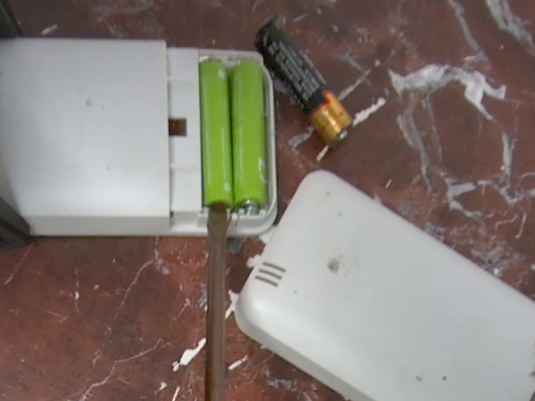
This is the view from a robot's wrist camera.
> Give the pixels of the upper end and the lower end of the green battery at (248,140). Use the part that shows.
(247,60) and (249,211)
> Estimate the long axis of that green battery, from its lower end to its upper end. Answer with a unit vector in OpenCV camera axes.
[-0.04, -0.89, 0.46]
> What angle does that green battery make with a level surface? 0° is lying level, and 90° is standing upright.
0°
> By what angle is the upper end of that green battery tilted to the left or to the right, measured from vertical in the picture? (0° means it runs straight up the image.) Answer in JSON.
{"direction": "left", "degrees": 1}
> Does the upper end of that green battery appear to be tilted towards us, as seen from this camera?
No
